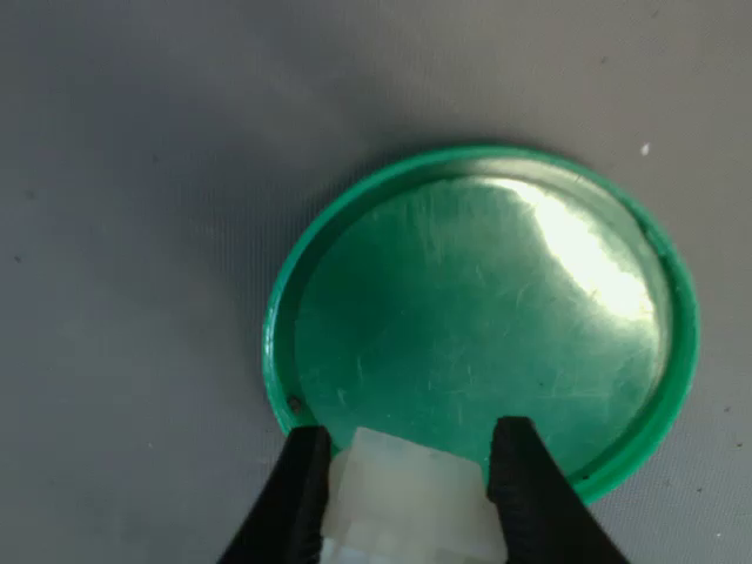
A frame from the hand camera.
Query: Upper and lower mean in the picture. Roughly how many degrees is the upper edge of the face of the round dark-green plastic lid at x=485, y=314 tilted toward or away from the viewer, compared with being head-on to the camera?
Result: Toward by 24 degrees.
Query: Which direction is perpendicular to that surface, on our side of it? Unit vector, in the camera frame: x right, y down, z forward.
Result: [-0.02, 0.37, -0.93]
